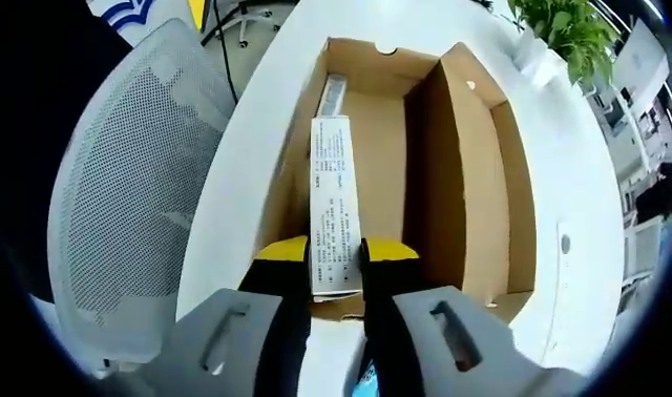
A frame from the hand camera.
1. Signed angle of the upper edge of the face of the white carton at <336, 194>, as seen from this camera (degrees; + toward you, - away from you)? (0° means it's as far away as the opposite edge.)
-21
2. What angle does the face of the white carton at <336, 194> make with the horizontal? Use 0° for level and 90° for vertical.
4 deg
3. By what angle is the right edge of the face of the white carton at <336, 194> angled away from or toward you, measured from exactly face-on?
away by 1 deg
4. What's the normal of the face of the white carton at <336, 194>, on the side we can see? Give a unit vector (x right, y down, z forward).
[0.02, -0.35, -0.94]
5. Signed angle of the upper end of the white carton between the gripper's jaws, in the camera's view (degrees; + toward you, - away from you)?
-22
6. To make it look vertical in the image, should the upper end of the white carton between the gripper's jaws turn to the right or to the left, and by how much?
turn it right by 1 deg
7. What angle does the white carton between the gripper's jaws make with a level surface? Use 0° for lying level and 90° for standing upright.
5 deg
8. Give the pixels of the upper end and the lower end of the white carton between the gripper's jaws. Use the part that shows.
<333, 117> and <336, 300>
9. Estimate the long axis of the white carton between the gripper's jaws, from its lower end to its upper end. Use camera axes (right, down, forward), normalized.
[-0.02, -0.93, 0.36]
